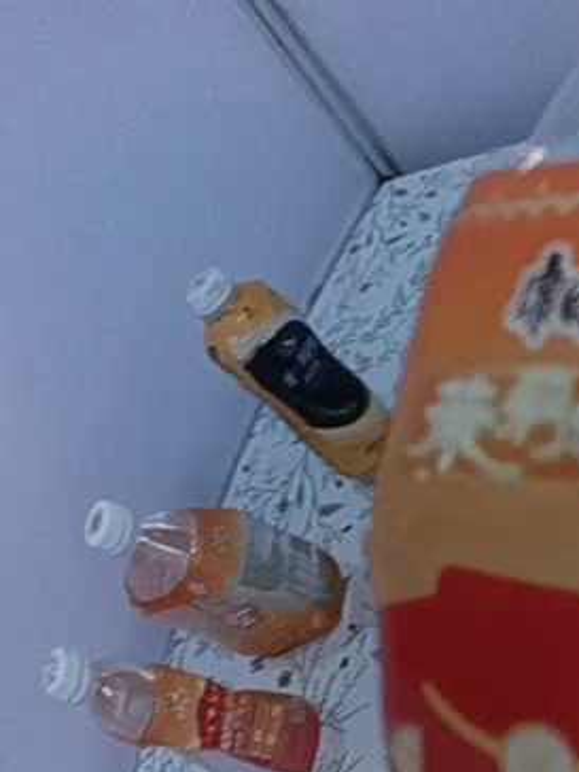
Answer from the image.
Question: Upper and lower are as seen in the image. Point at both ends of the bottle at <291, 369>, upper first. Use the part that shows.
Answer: <201, 273> and <384, 463>

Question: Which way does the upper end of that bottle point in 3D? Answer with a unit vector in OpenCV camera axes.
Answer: [-0.65, -0.63, -0.44]

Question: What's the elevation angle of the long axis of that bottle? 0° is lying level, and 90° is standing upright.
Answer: 85°

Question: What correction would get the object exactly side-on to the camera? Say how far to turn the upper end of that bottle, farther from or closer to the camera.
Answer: turn it farther from the camera by 26°

